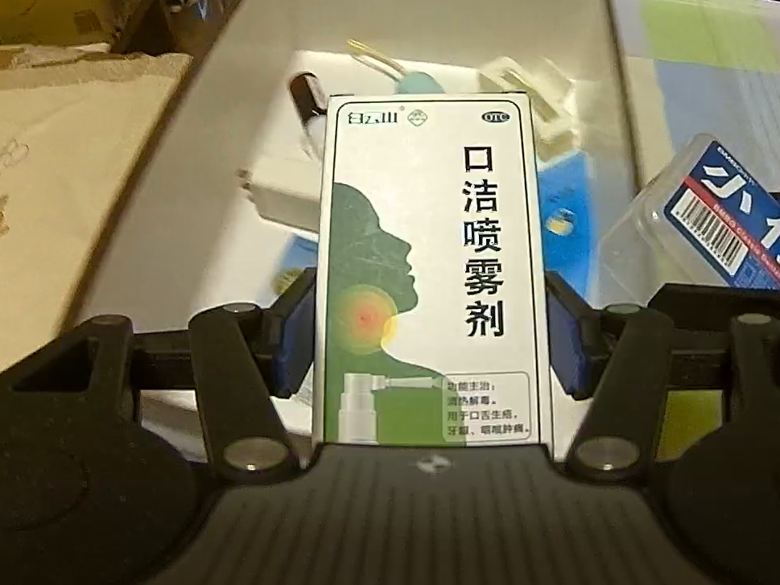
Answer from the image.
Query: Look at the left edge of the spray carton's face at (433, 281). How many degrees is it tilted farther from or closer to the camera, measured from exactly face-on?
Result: 1° farther from the camera
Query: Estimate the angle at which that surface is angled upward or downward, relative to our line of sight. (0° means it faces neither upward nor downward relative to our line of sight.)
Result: 11° upward
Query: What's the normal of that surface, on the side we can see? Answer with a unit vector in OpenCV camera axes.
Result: [-0.08, -0.18, -0.98]
